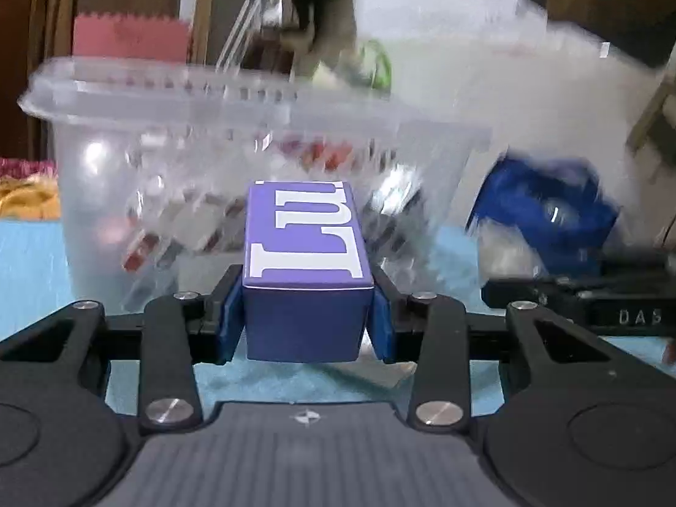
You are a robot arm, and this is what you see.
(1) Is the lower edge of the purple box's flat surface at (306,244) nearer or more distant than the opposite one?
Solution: Nearer.
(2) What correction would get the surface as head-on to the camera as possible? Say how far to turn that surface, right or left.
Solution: Turn it left by 1°.
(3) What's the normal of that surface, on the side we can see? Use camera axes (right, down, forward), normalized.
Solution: x=0.06, y=-0.77, z=-0.63
